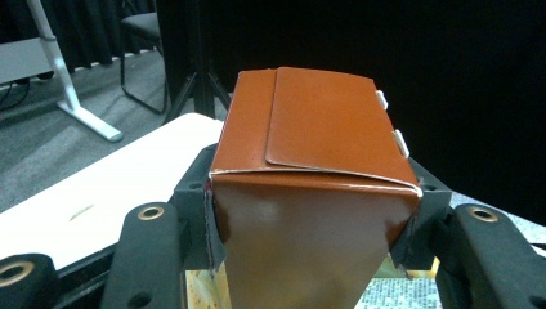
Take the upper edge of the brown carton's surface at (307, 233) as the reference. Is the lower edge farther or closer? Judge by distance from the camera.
Farther.

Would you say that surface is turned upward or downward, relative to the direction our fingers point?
Down.

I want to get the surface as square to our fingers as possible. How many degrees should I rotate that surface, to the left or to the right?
Turn it right by 3 deg.

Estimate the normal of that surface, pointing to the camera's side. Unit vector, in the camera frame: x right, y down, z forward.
(-0.04, 0.57, -0.82)

